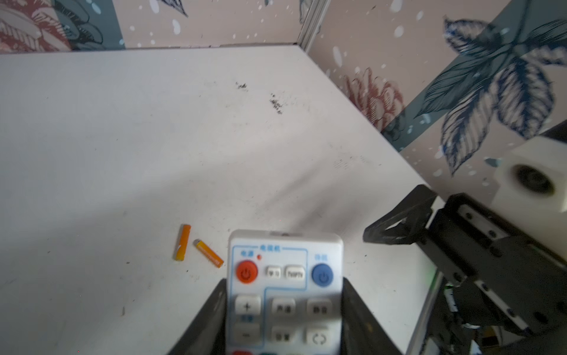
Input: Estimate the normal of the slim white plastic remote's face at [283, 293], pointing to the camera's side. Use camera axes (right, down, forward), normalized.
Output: x=0.01, y=-0.08, z=-1.00
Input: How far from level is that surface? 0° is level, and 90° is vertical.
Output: 35 degrees
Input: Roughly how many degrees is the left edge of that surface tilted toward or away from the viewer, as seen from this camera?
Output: 1 degree toward
